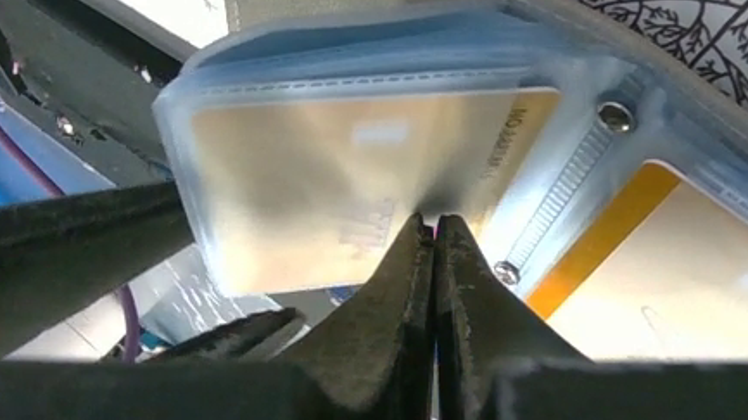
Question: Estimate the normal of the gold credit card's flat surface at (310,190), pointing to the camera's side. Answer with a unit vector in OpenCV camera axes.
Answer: x=0.16, y=0.84, z=-0.51

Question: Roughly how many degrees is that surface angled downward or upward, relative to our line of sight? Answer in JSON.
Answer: {"direction": "down", "degrees": 57}

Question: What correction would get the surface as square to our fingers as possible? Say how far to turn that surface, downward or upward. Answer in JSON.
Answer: {"turn": "up", "degrees": 4}

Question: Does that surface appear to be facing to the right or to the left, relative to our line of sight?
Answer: right

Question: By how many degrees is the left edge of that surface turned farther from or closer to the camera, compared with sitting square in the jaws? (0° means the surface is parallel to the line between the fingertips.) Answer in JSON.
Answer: {"direction": "closer", "degrees": 12}

